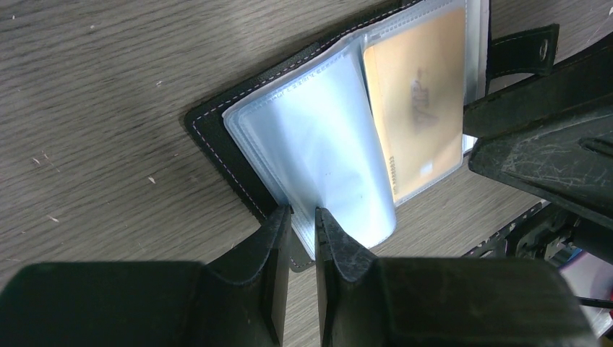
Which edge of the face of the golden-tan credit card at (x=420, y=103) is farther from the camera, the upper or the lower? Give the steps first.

Normal (right, down, forward): x=0.40, y=0.40, z=-0.82
Result: lower

